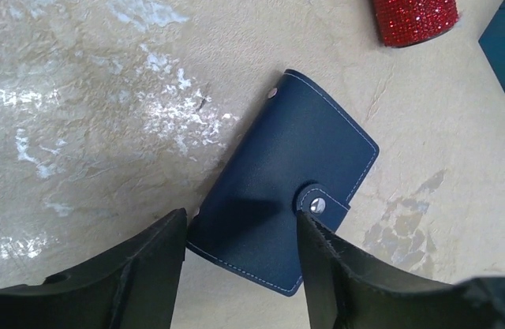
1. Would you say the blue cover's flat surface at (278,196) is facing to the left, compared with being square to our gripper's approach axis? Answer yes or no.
No.
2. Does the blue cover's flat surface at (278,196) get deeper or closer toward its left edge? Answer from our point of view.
Closer.
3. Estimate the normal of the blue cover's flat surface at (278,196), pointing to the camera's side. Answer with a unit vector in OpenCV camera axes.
[0.38, 0.21, -0.90]
